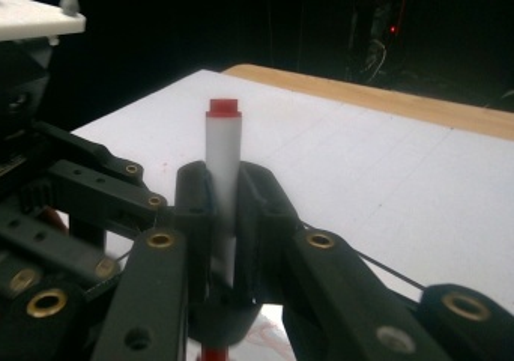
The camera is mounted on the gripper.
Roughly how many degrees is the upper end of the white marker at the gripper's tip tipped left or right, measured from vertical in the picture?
1 degree left
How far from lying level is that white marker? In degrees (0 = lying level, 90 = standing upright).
63 degrees
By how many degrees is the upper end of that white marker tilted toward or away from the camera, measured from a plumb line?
27 degrees away
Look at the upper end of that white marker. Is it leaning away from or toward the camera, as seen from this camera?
toward
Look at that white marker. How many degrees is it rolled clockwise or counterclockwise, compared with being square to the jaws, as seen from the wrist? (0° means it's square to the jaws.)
3 degrees counterclockwise
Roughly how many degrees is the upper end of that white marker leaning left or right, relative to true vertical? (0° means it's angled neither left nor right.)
7 degrees right
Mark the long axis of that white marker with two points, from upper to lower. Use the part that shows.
(x=222, y=99) and (x=226, y=284)
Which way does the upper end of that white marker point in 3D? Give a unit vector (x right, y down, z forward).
(0.00, -0.98, -0.19)
